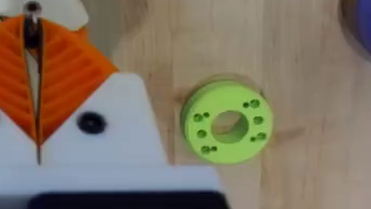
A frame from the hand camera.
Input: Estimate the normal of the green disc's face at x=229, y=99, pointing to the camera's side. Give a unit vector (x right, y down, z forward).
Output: (0.30, 0.41, -0.86)
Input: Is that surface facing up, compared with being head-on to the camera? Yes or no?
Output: no
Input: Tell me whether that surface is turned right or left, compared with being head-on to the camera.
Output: right
